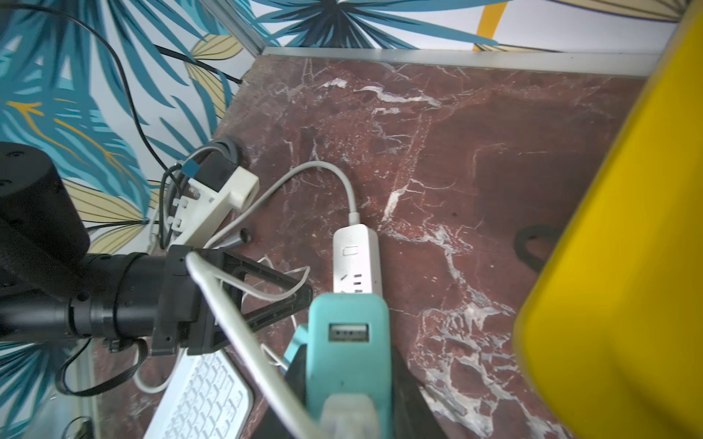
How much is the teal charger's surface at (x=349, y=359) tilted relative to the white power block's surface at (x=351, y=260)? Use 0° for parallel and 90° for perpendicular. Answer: 31 degrees.
